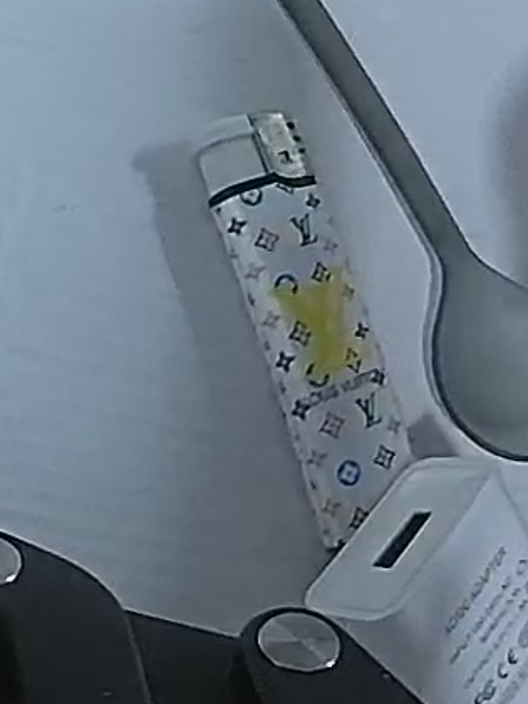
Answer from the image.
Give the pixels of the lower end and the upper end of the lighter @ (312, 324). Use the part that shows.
(375, 535) and (236, 117)
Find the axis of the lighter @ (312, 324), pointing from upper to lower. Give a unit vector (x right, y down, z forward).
[0.33, 0.94, -0.10]
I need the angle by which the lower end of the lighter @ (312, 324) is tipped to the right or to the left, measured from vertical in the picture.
18 degrees to the right
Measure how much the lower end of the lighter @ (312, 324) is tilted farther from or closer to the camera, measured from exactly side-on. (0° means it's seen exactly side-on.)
6 degrees closer to the camera
